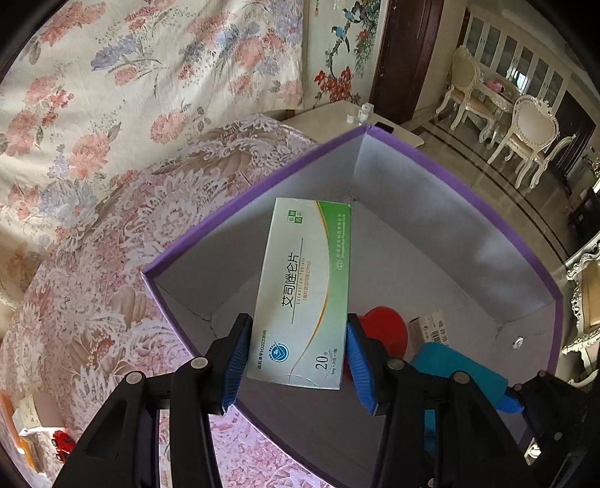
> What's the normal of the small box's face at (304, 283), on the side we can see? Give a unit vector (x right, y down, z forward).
[0.02, -0.44, -0.90]
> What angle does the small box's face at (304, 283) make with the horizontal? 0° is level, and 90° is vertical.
5°
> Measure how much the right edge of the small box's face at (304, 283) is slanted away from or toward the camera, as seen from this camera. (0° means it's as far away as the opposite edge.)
2° away
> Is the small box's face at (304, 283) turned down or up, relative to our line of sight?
up
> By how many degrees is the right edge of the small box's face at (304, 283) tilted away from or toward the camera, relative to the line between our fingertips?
1° toward
